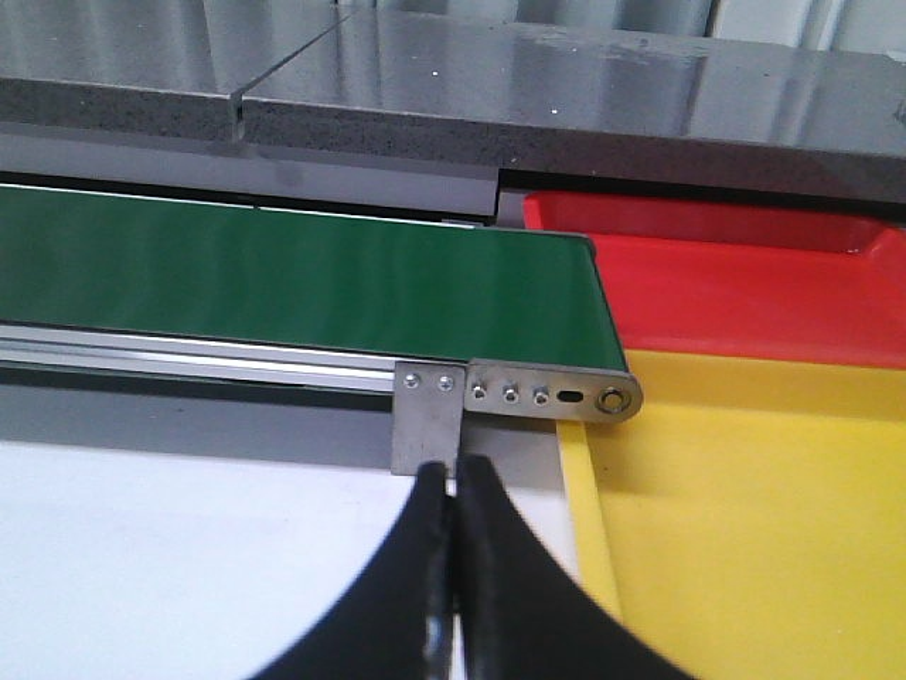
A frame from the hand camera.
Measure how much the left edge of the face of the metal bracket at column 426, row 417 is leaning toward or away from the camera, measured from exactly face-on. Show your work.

Normal (right, down, forward): [-0.04, 0.52, -0.85]
Result: away from the camera by 5 degrees

